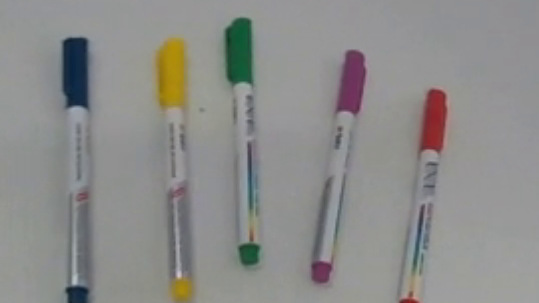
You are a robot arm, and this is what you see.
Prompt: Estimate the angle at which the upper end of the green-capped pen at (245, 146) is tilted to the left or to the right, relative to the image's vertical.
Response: To the left by 3 degrees

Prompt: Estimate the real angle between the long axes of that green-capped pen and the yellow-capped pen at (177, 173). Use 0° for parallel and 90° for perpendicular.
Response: 2 degrees

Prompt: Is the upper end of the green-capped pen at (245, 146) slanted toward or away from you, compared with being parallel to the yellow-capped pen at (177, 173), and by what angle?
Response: Away from me by 1 degree

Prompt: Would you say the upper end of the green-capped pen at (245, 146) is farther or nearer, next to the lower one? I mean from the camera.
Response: Farther

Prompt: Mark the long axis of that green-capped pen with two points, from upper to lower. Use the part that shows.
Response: (238, 18) and (252, 266)

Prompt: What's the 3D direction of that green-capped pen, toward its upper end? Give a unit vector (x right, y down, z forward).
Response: (-0.06, -0.86, 0.50)

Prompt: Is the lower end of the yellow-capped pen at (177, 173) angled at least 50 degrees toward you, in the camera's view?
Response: No

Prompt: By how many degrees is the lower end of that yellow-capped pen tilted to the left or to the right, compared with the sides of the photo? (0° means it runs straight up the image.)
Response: To the right by 3 degrees

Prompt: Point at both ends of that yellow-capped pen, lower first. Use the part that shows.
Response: (183, 302) and (170, 38)

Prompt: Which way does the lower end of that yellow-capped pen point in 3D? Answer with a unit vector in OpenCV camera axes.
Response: (0.08, 0.87, -0.48)

